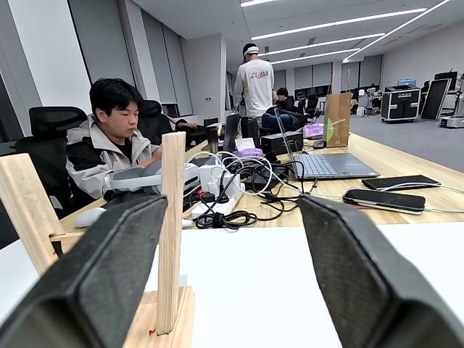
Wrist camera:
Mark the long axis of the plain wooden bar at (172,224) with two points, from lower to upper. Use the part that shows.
(167,334) and (176,131)
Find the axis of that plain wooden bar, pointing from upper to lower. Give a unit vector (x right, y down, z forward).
[-0.08, 0.99, 0.07]
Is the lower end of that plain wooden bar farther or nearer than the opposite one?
farther
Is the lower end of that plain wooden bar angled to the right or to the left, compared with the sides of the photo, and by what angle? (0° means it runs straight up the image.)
to the left by 3 degrees
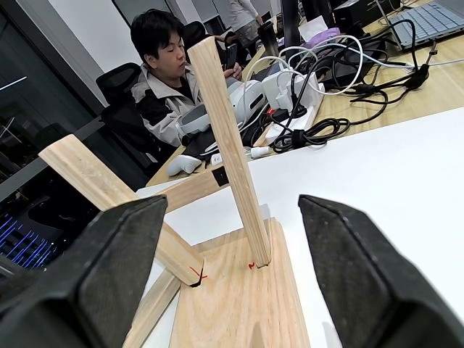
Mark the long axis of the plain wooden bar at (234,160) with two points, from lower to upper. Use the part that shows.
(266,265) and (199,41)
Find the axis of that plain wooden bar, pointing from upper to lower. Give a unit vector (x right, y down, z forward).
[0.28, 0.90, 0.34]
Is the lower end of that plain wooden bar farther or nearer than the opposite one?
farther
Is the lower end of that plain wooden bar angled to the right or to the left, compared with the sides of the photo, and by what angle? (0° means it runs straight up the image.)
to the right by 17 degrees
